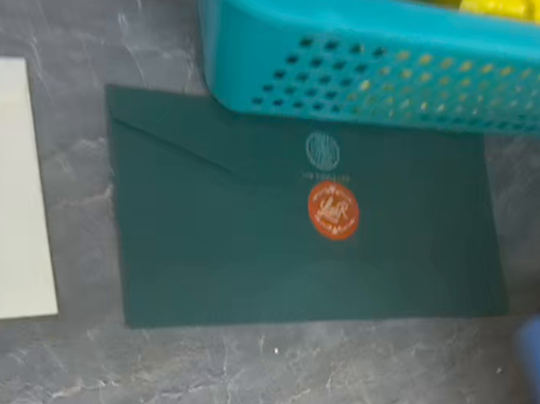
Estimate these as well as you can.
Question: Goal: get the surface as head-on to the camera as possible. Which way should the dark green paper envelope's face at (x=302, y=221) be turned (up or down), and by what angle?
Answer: Turn it down by 23 degrees

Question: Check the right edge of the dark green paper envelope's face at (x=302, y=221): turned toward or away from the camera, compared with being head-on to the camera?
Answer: Away from the camera

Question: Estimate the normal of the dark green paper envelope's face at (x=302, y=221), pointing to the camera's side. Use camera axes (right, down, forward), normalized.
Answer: [0.34, -0.39, -0.85]

